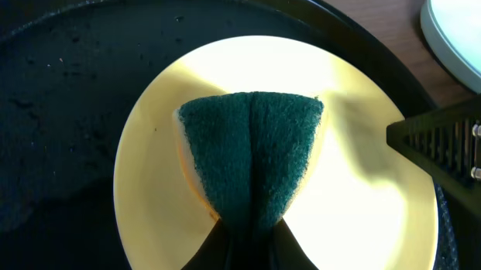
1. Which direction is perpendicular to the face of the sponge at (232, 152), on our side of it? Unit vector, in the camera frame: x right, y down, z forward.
x=-0.03, y=-0.19, z=-0.98
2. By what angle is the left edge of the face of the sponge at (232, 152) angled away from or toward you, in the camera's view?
away by 4 deg
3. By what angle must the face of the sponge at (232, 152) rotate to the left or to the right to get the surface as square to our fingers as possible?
0 deg
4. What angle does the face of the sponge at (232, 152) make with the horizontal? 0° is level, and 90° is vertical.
22 deg
